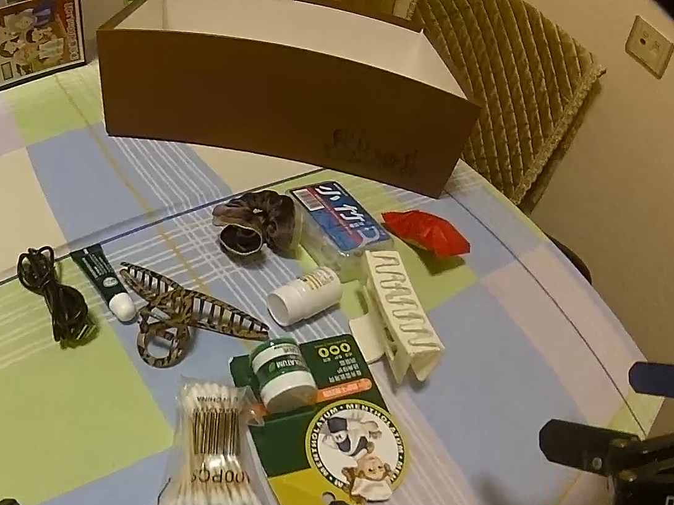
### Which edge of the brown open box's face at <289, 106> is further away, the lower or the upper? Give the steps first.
Normal (right, down, forward): [-0.02, 0.70, -0.71]
Result: lower

